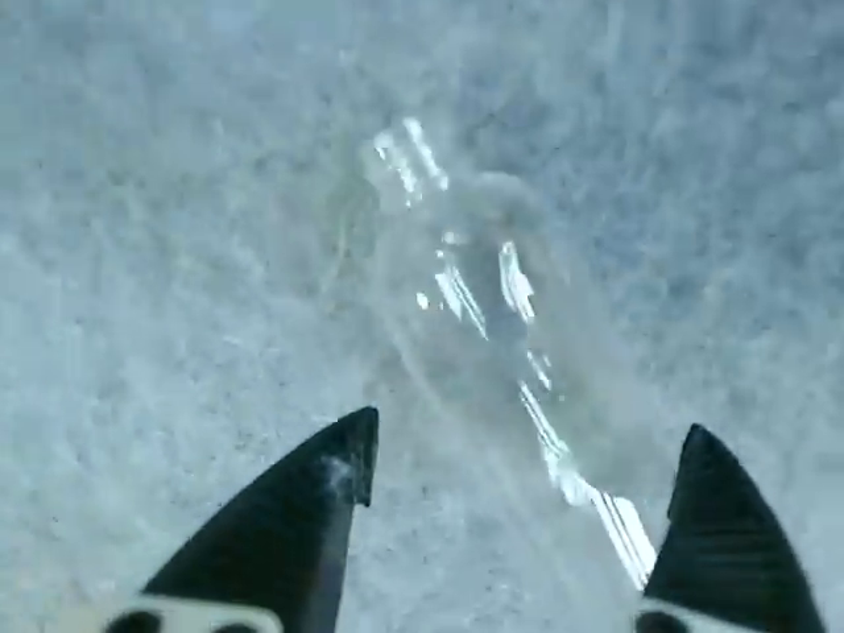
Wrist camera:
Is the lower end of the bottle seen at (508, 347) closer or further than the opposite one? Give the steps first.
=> Ends: lower (649, 582); upper (380, 133)
Axis, upper to lower (right, down, forward): (0.52, 0.82, 0.25)
Result: further
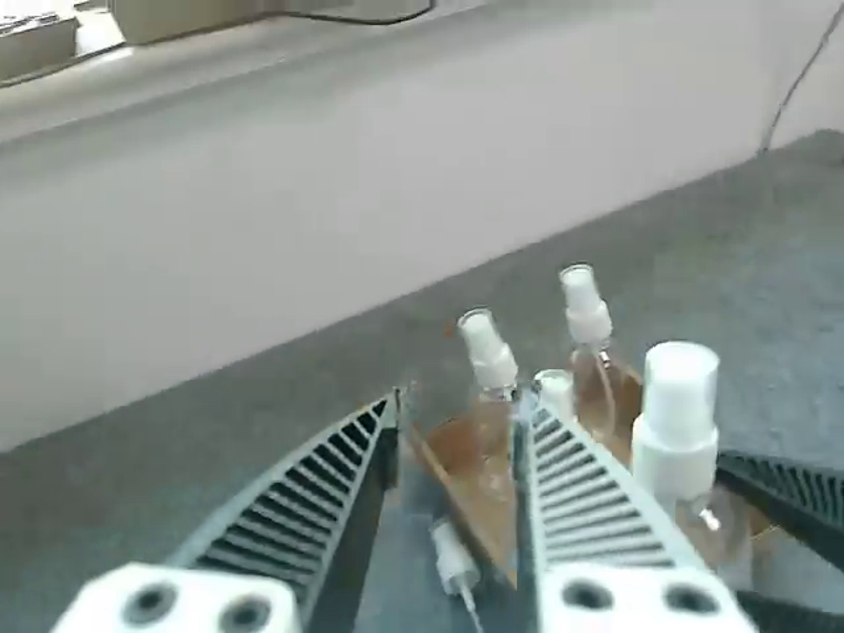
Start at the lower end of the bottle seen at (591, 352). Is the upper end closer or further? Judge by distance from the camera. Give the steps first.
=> Ends: upper (580, 264); lower (602, 444)
Axis, lower to upper (right, down, forward): (-0.27, -0.64, -0.72)
Result: closer
